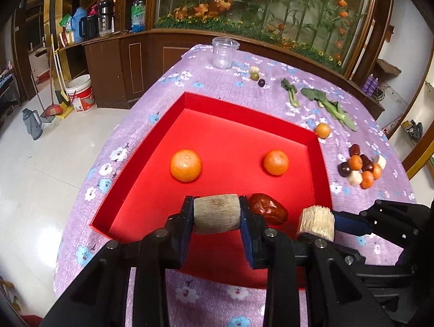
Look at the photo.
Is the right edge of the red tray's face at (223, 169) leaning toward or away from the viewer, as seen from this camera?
Away

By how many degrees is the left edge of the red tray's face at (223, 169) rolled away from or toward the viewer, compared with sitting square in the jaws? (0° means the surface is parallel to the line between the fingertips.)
Toward by 8 deg

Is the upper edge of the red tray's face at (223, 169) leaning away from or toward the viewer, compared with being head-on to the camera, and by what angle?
Away by 36 deg

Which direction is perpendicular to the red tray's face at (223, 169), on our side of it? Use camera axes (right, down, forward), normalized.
x=0.16, y=-0.60, z=-0.78

